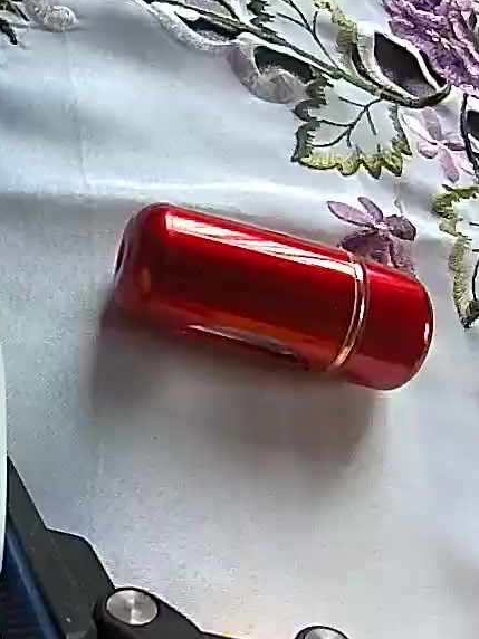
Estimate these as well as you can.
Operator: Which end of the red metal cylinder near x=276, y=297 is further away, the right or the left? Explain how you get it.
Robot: Ends: left x=118, y=253; right x=428, y=346
Axis, right to left (right, down, forward): (-0.93, -0.25, -0.26)
Result: Right
